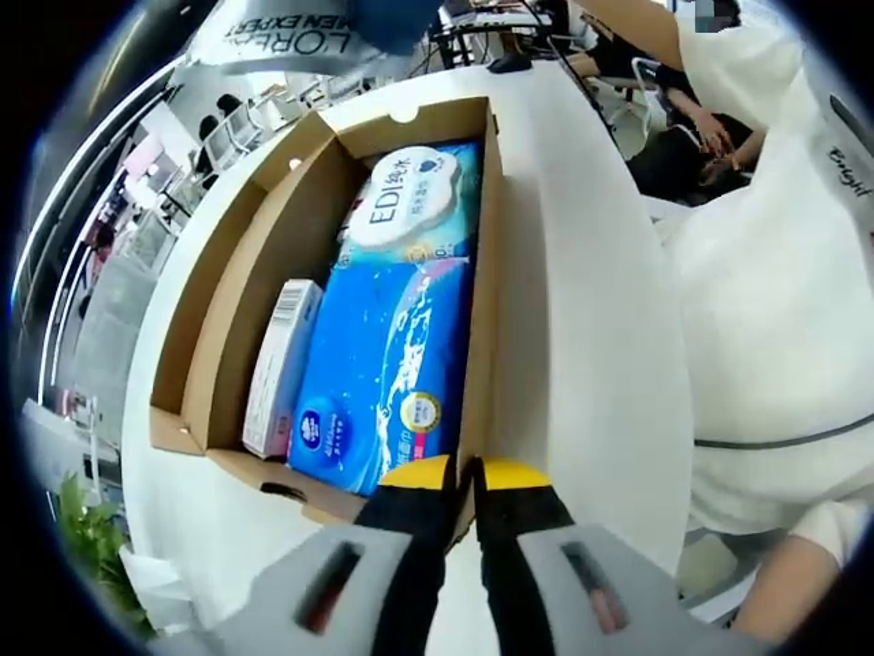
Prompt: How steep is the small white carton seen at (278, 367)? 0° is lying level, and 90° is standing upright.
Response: 1 deg

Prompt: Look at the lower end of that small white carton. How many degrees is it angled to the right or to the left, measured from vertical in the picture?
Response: left by 13 deg

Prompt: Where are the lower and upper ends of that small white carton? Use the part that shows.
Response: (263, 457) and (305, 278)

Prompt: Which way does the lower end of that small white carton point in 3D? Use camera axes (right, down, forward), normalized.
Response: x=-0.14, y=0.93, z=-0.35

